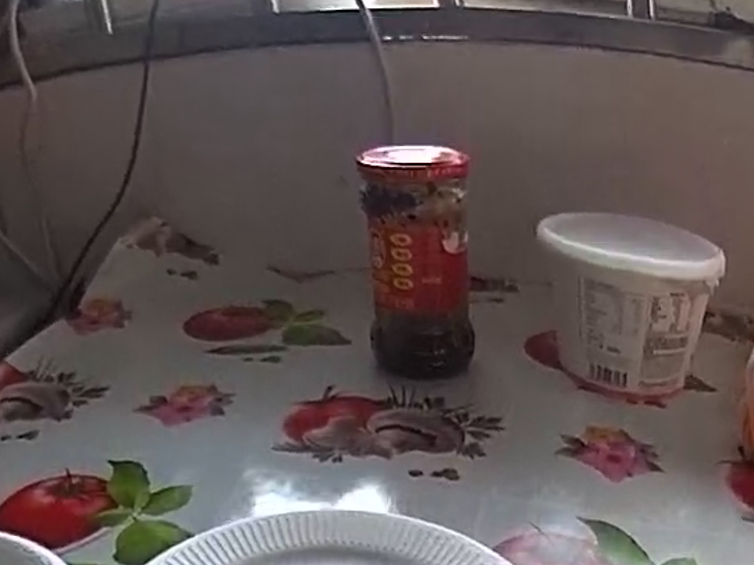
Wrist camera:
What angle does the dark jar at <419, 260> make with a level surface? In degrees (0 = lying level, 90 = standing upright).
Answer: 88 deg
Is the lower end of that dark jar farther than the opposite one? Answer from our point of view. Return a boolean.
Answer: true
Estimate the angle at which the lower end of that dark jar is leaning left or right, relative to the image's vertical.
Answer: right by 5 deg
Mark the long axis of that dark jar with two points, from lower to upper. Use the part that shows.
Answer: <427, 378> and <406, 144>
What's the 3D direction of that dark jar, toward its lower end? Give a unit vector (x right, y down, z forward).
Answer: [0.08, 0.94, 0.32]
